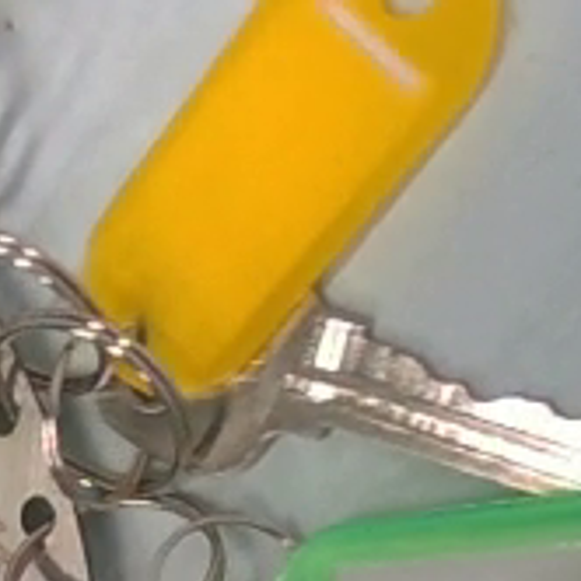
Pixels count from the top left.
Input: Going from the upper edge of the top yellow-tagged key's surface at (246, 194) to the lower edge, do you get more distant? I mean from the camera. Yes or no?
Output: No
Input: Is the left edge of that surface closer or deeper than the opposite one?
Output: Deeper
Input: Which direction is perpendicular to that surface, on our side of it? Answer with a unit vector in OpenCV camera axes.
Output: [-0.36, -0.09, -0.93]
